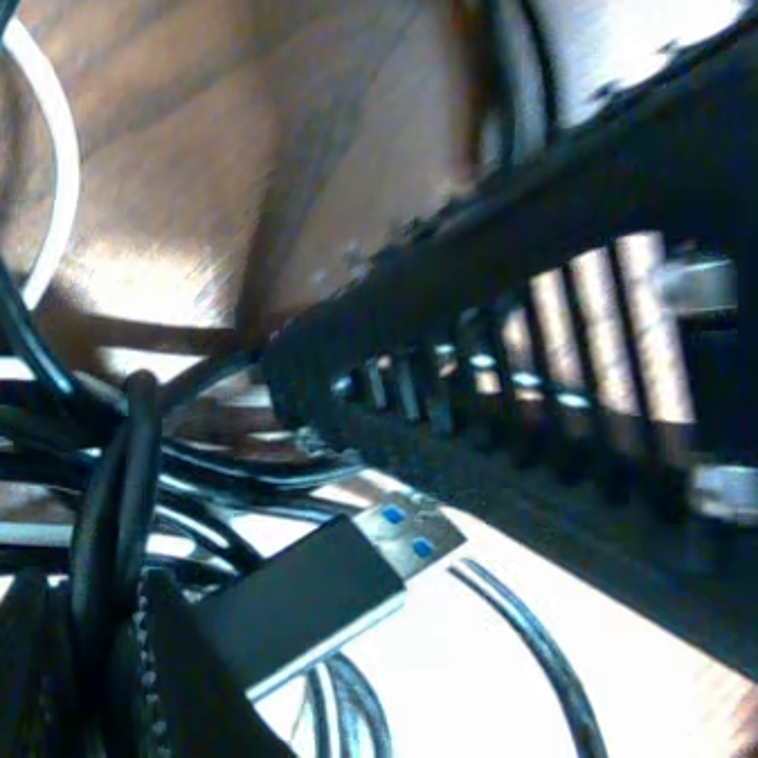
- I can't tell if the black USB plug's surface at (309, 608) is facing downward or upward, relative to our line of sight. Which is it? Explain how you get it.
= Normal (right, down, forward): [0.23, -0.50, -0.83]
Result: Up
